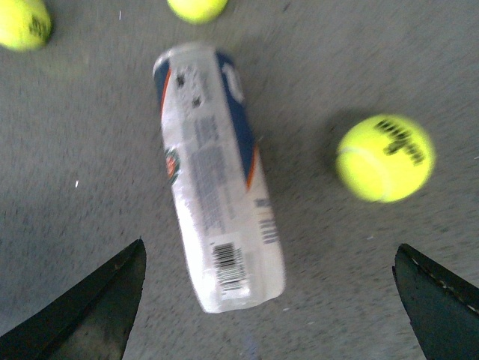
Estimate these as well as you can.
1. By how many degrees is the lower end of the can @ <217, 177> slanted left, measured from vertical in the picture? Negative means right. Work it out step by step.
Ends: lower <244, 308>; upper <188, 43>
Result: -12
